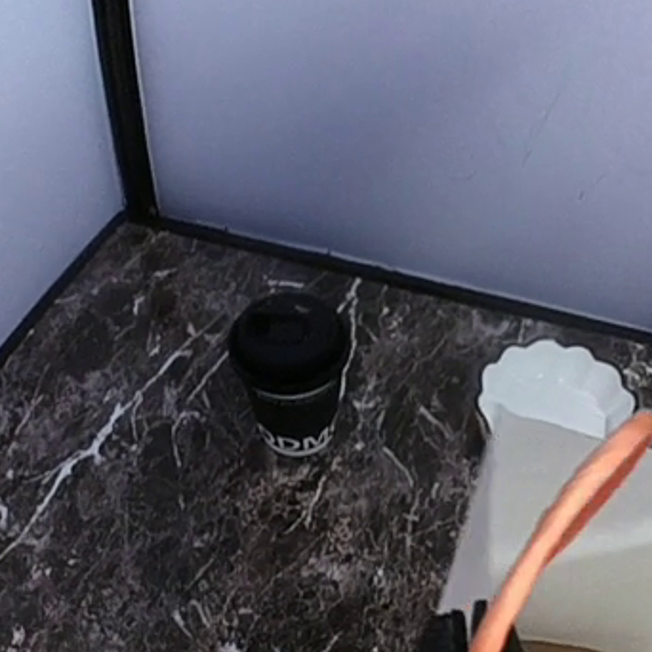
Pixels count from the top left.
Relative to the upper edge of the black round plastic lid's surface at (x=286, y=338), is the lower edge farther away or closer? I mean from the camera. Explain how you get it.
Normal (right, down, forward): x=0.03, y=-0.62, z=-0.78
Result: closer
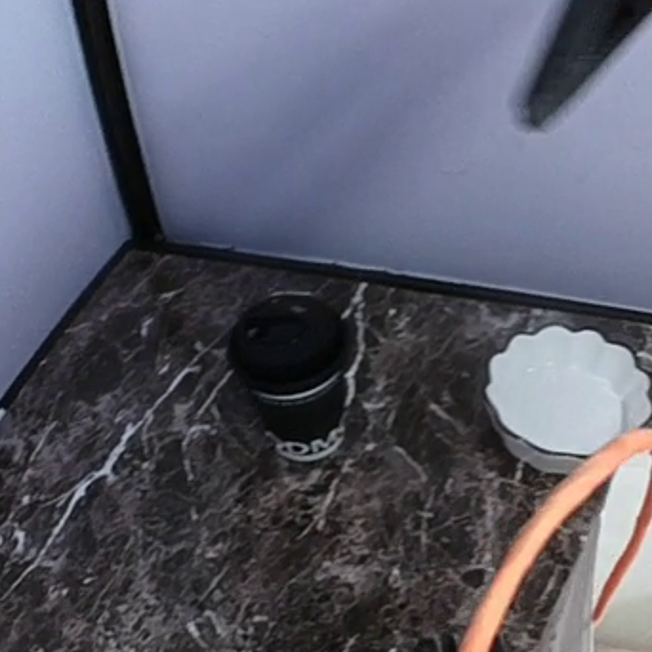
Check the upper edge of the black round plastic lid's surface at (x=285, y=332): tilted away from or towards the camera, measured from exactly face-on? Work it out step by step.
Normal (right, down, forward): x=-0.08, y=-0.69, z=-0.72
Result: away from the camera
